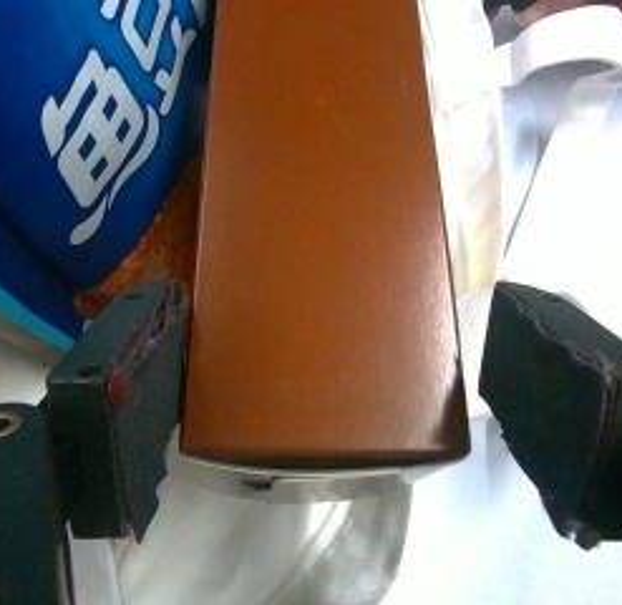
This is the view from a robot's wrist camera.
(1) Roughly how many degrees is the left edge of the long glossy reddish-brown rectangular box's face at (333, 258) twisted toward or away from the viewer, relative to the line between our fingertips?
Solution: 0°.
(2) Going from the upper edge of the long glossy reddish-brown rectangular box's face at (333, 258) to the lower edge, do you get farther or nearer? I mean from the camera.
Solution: Nearer.
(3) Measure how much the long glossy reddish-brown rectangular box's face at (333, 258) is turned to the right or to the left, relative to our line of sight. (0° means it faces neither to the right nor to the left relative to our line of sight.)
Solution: 5° right.
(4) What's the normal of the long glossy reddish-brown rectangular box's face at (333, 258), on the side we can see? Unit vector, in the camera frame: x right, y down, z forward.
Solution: x=0.04, y=-0.38, z=-0.92
